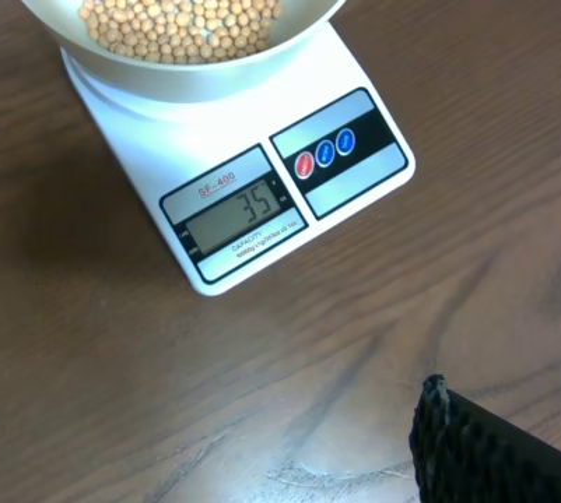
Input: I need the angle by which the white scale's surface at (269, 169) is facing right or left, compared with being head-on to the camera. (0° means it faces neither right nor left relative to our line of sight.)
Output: right by 13 deg
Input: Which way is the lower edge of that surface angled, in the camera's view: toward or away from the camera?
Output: toward the camera
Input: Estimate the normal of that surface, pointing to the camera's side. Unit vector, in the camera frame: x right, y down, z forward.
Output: x=0.25, y=-0.10, z=-0.96
